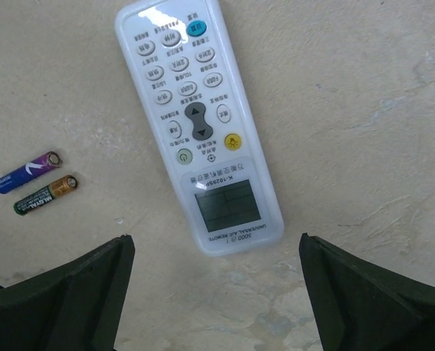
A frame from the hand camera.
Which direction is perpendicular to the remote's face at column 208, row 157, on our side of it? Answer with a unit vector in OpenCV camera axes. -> x=-0.12, y=0.28, z=-0.95
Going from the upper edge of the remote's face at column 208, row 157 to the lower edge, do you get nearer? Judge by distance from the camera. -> Nope
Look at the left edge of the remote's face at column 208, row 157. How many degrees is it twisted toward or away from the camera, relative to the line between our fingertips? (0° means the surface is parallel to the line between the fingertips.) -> Away by 6°
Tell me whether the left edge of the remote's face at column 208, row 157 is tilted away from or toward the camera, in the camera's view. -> Away
